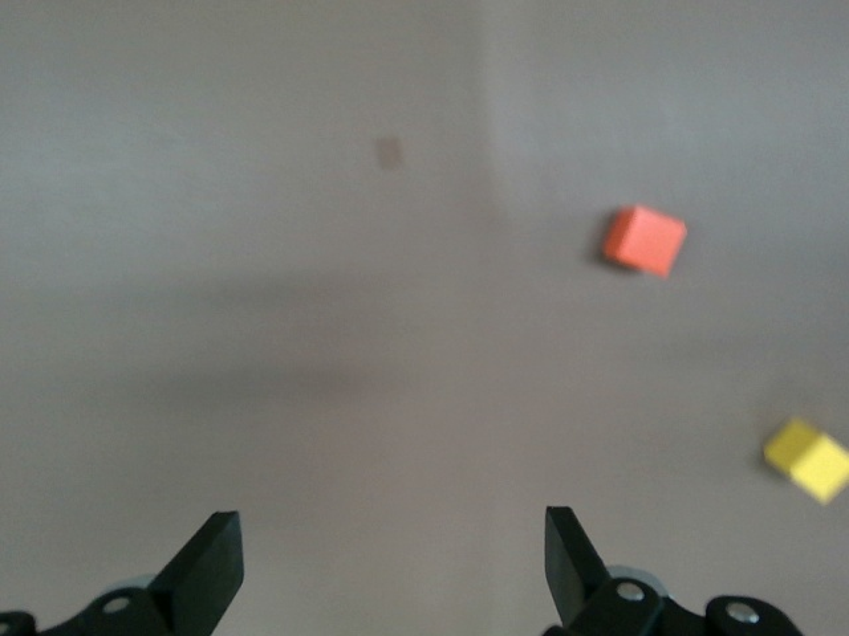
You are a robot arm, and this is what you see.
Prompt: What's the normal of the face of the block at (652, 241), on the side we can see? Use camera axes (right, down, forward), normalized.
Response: (-0.03, 0.21, -0.98)

